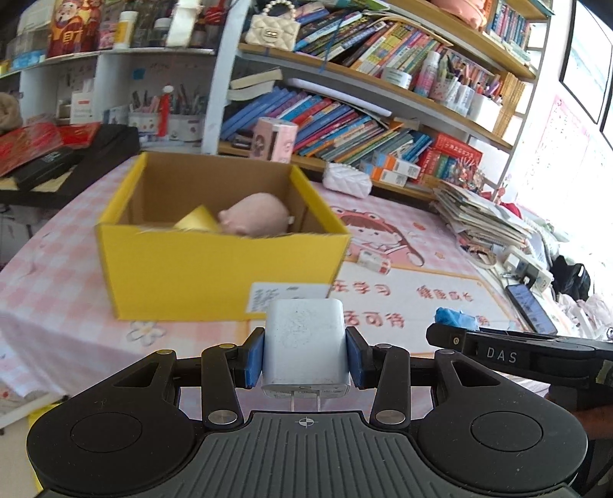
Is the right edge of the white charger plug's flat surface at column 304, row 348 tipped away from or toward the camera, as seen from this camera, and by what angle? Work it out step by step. Normal (right, down, forward): [0.02, -0.64, -0.77]
Result: 1° away from the camera
